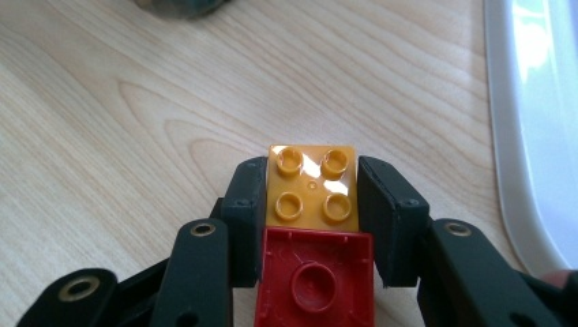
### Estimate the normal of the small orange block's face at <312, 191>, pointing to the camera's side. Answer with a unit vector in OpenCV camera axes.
(0.03, -0.36, -0.93)

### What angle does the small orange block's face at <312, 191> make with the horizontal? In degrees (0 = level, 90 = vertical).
2 degrees

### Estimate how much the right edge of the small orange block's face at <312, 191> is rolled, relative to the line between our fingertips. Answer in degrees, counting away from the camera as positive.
1

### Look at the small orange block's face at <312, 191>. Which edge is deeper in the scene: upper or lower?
the upper edge

